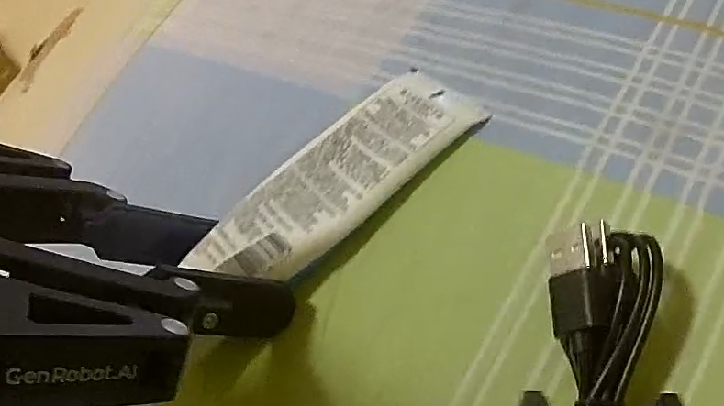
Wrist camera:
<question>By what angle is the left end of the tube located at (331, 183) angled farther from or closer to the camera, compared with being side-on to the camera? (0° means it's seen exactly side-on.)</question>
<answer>Closer to the camera by 15°.</answer>
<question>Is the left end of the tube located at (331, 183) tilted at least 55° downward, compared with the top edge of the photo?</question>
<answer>No.</answer>
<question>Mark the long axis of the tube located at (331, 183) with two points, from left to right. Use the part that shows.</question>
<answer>(205, 292) and (465, 80)</answer>
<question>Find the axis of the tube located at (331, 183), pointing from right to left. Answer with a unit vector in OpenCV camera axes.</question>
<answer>(-0.75, 0.61, -0.26)</answer>
